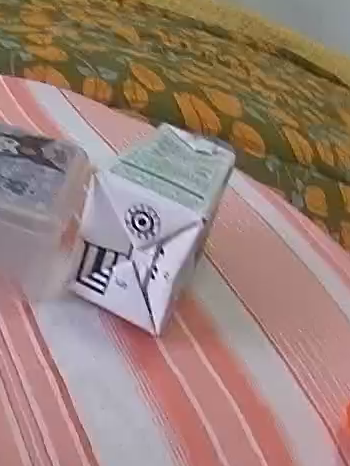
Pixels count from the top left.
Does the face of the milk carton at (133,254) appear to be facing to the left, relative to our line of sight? yes
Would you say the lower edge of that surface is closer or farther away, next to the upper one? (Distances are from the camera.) farther away
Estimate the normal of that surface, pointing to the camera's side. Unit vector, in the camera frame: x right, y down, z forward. (-0.18, 0.32, -0.93)
